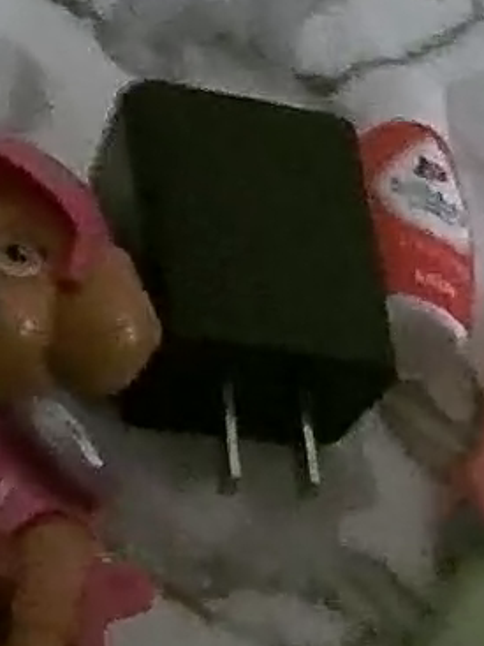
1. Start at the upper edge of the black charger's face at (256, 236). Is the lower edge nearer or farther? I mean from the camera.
Nearer
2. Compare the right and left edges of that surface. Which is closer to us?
Left
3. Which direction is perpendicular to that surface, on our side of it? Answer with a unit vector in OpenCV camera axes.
x=0.36, y=-0.49, z=-0.80
